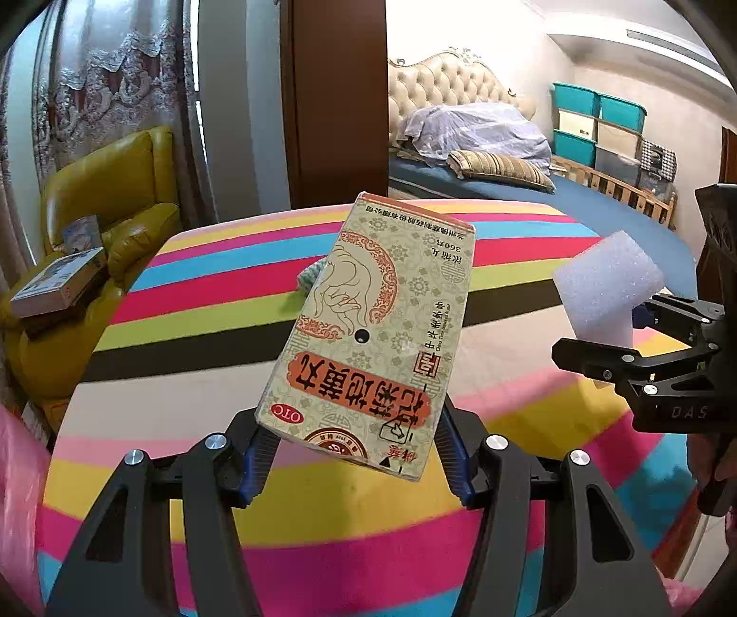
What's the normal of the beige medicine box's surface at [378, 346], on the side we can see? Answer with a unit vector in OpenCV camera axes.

x=0.06, y=-0.40, z=-0.91

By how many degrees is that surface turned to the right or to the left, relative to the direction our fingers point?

Right by 2 deg

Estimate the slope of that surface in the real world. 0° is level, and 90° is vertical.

29 deg

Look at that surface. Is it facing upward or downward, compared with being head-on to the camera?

Up

